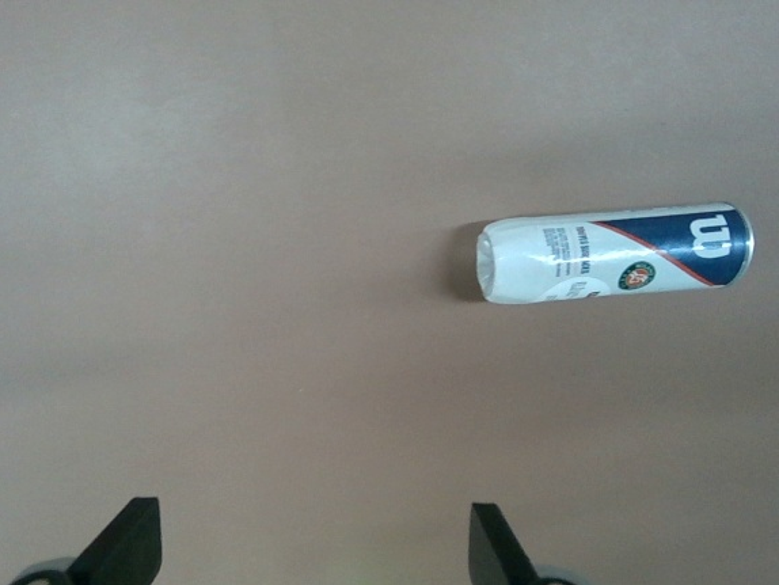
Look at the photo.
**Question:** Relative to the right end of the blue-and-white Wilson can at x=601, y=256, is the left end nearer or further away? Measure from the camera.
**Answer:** nearer

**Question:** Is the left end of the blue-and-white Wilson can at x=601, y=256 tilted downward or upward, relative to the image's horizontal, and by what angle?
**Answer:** 6 deg downward

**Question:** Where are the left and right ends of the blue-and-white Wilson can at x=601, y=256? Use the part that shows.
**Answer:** x=477, y=269 and x=752, y=240

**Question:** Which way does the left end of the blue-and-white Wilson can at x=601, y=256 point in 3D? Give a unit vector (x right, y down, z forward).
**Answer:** x=-0.99, y=0.10, z=-0.08

